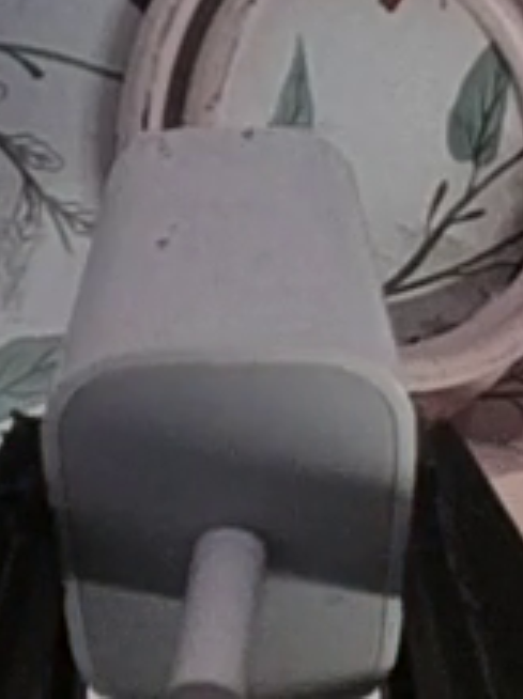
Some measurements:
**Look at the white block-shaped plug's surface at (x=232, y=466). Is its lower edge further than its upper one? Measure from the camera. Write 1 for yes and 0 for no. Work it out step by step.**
Normal (right, down, forward): [0.02, 0.51, -0.86]
Result: 1

